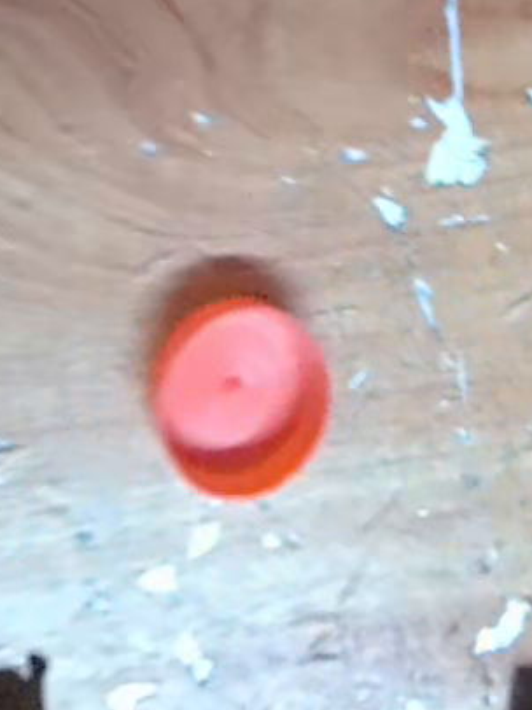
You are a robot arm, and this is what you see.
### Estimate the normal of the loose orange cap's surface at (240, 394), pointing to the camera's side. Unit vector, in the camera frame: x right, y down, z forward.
[0.38, 0.31, -0.87]

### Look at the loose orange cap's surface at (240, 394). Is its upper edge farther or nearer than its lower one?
nearer

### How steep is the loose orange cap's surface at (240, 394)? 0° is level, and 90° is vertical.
3°

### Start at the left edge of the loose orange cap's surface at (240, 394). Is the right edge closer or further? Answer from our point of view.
further

